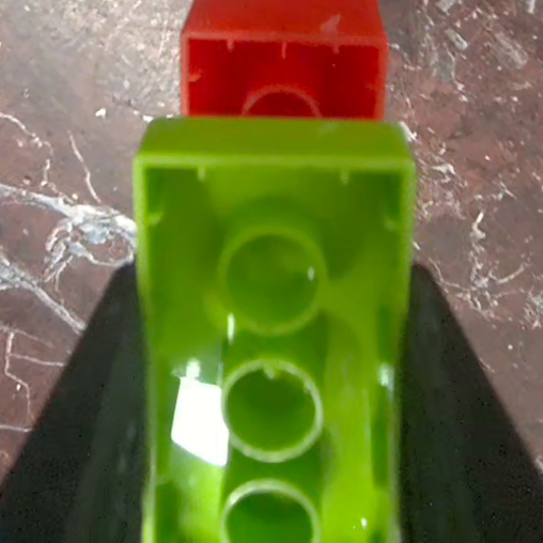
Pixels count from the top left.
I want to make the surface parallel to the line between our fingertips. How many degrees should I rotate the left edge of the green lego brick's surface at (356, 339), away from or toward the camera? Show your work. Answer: Normal (right, down, forward): x=-0.05, y=0.56, z=-0.83
Line between the fingertips: x=1.00, y=0.01, z=0.00
Result: turn it 3° toward the camera
